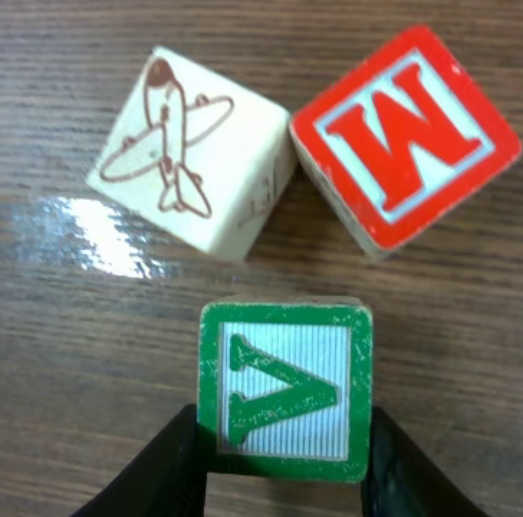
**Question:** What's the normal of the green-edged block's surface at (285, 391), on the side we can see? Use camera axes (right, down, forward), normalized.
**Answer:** x=-0.19, y=-0.06, z=-0.98

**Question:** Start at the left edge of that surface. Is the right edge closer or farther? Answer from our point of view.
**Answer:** Closer.

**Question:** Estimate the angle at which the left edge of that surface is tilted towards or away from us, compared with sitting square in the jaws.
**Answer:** 8° away from us.

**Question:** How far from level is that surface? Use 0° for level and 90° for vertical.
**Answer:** 1°.

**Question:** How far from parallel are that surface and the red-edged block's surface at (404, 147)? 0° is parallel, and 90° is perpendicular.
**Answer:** 1°.

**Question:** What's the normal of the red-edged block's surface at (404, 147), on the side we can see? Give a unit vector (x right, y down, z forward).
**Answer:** x=-0.19, y=-0.05, z=-0.98

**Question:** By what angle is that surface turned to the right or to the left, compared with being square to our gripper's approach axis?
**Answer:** 9° to the left.

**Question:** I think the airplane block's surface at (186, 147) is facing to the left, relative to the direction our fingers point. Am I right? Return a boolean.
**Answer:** True

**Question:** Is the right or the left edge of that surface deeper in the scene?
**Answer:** The left edge.

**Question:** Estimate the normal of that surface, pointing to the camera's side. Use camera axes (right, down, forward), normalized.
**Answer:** x=-0.19, y=-0.04, z=-0.98

